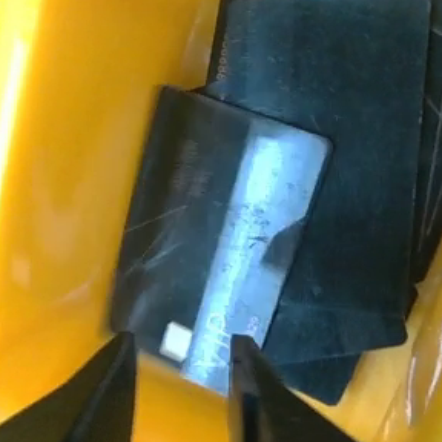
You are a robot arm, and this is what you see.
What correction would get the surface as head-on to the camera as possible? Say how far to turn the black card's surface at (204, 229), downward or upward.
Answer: Turn it 11° up
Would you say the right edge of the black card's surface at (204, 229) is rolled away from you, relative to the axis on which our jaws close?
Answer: Nope
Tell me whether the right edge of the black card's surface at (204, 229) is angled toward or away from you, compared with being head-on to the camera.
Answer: Toward
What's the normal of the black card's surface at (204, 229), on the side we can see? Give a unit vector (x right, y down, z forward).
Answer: (-0.34, 0.16, -0.93)
